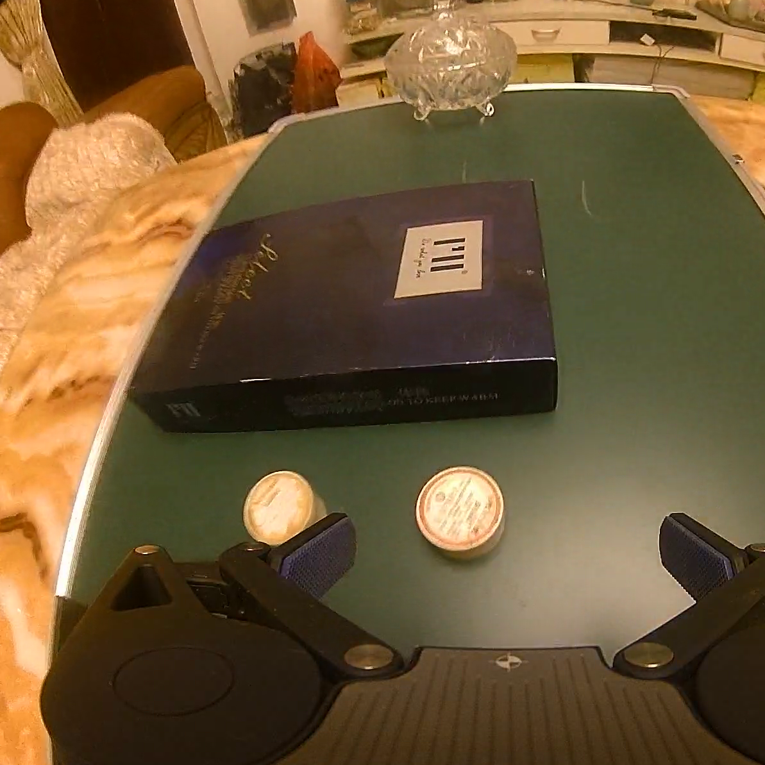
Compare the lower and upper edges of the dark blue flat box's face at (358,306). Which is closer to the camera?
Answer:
The lower edge.
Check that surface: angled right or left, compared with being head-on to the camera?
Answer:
Left.
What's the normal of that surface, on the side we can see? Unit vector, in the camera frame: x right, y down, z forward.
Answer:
x=-0.27, y=-0.56, z=-0.78
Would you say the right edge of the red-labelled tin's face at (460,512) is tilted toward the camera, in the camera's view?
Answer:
Yes.
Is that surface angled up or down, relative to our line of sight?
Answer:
Up.
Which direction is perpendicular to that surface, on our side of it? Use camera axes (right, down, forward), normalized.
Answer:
x=-0.29, y=-0.55, z=-0.78
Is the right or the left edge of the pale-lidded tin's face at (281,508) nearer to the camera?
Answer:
The right edge.
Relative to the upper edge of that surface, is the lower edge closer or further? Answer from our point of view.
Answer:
Closer.
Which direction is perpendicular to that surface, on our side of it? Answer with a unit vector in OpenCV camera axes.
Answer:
x=-0.26, y=-0.57, z=-0.78
